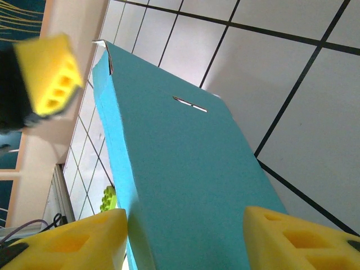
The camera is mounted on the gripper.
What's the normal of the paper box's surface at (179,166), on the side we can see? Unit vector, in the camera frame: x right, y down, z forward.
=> x=0.63, y=-0.57, z=-0.53
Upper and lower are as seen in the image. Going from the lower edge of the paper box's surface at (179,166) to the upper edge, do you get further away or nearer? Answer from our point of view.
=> Further away.
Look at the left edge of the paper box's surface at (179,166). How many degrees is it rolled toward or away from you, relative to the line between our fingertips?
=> 41 degrees toward.
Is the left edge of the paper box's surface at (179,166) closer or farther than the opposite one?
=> Closer.
